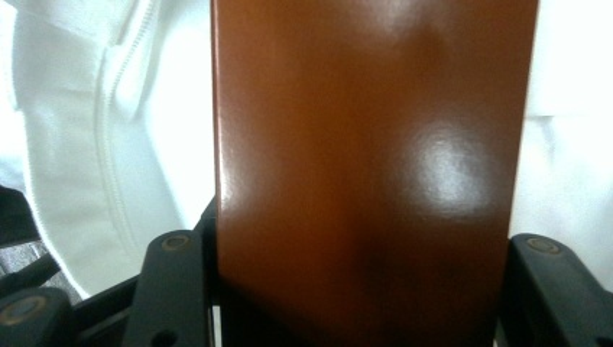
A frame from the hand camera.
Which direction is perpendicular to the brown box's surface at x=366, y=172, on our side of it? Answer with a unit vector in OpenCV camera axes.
[-0.04, 0.15, -0.99]
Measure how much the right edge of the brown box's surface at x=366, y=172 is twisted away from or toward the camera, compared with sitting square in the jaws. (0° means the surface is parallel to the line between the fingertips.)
3° toward
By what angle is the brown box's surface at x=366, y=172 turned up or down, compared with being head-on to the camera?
9° down
